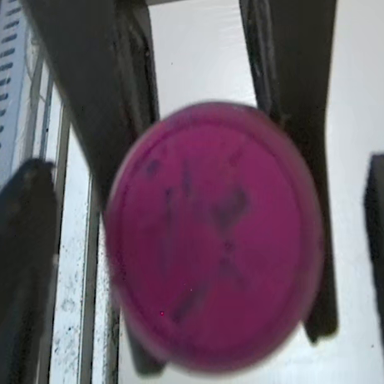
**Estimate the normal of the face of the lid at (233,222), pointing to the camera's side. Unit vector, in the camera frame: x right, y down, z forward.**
[-0.09, 0.30, -0.95]

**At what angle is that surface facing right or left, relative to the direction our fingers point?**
Left by 5°

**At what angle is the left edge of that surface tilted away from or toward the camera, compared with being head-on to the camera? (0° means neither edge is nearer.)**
Away by 1°

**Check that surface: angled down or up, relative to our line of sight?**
Down

